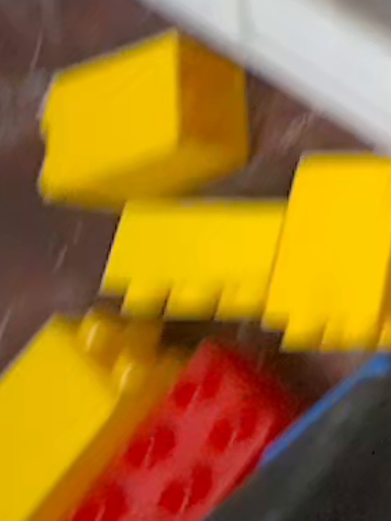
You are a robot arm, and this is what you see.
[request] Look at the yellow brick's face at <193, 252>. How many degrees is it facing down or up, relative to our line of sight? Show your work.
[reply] Normal (right, down, forward): [-0.61, -0.09, -0.78]
Result: Up by 7°.
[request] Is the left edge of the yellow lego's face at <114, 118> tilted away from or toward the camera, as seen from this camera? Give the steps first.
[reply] Normal (right, down, forward): [-0.60, -0.12, -0.79]
Result: Away.
